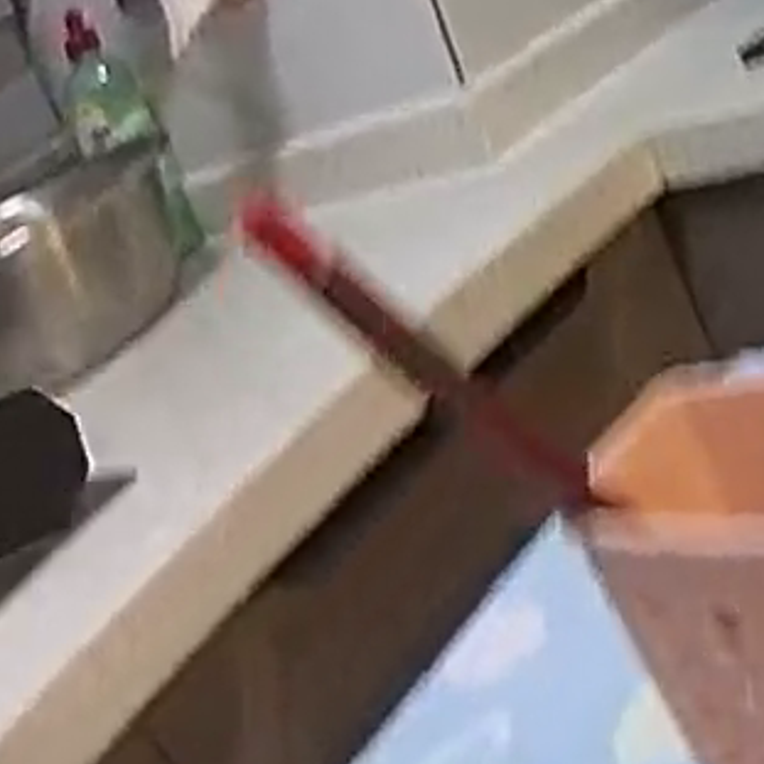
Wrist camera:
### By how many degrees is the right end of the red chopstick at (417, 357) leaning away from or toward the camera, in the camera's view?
18° away.

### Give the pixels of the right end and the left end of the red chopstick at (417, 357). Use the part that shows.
(597, 508) and (245, 202)

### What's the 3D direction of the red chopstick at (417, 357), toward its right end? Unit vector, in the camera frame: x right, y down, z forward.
(0.75, 0.60, 0.29)

